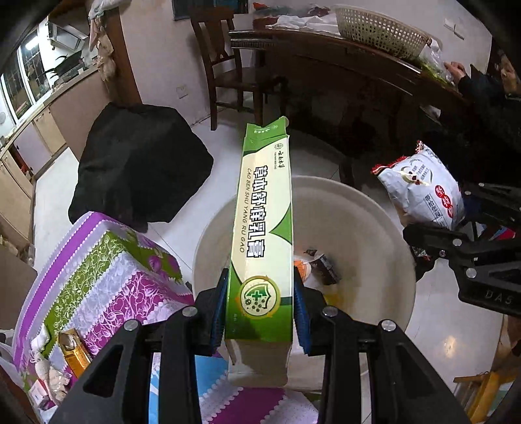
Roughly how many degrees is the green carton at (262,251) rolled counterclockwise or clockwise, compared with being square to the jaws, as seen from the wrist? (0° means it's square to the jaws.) 2° CW
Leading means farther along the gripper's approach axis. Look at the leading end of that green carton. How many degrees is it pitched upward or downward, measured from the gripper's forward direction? 49° up
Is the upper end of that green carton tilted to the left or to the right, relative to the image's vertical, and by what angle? 2° right
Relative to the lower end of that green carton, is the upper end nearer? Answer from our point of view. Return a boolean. false
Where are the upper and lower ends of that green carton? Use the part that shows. (265,116) and (258,385)
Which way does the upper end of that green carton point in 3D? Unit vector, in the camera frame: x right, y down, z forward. [0.03, -0.88, 0.47]
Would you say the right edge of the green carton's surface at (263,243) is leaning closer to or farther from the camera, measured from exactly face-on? closer
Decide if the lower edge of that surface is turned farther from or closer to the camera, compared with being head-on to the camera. closer
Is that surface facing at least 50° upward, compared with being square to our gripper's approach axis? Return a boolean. false
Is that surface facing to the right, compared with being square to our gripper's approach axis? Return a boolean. false
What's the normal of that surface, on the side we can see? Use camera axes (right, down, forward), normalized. [-0.15, -0.48, -0.86]
